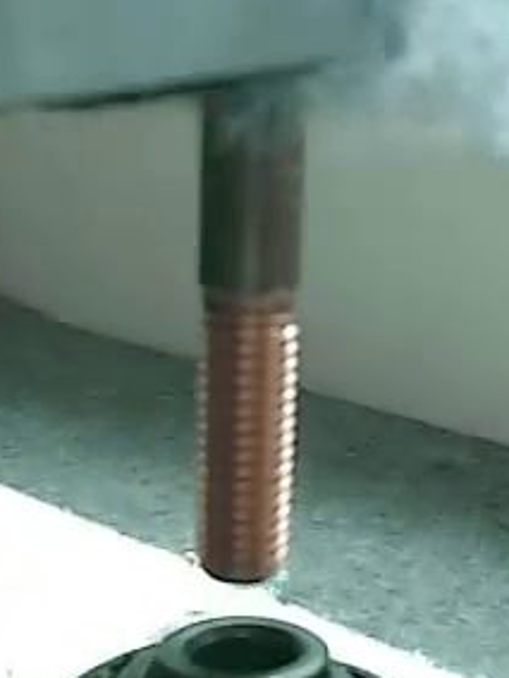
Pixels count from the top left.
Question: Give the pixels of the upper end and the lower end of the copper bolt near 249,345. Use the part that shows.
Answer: 259,94 and 240,580

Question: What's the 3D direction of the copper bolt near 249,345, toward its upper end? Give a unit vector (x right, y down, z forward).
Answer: x=0.04, y=-0.97, z=-0.25

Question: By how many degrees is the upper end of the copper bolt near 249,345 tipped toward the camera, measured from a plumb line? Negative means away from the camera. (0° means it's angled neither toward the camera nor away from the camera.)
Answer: -4

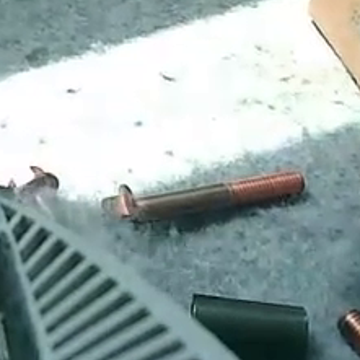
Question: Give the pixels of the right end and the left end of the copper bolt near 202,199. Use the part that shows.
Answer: 305,183 and 104,213

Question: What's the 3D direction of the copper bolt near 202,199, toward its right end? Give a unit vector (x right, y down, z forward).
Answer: x=0.93, y=-0.15, z=0.35

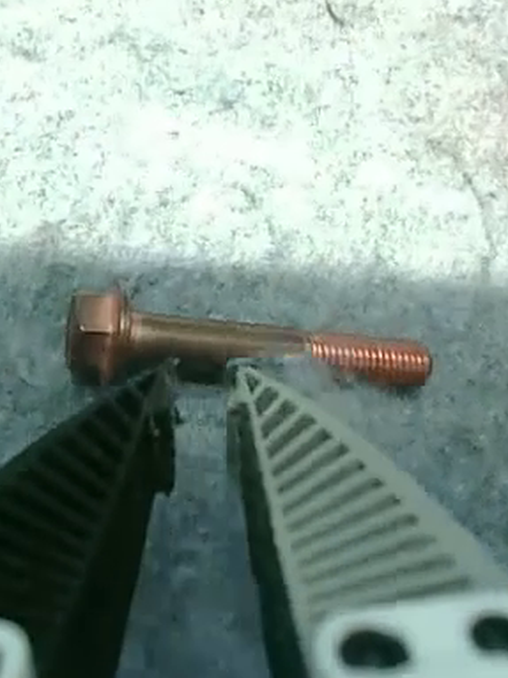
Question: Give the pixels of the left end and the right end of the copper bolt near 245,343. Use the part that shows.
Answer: 66,330 and 431,358

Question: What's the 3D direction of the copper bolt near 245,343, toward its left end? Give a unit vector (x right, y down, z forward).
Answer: x=-0.92, y=-0.07, z=-0.40

